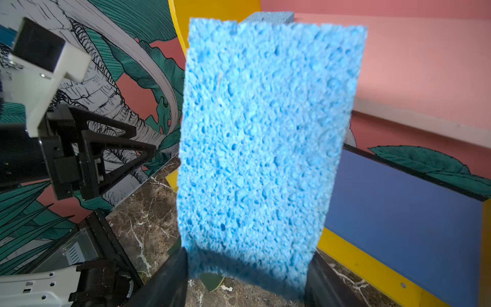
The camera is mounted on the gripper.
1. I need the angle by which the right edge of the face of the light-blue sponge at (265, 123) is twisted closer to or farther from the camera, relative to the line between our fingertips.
closer by 13 degrees
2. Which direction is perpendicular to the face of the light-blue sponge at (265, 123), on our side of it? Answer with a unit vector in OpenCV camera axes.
x=-0.21, y=0.15, z=-0.97
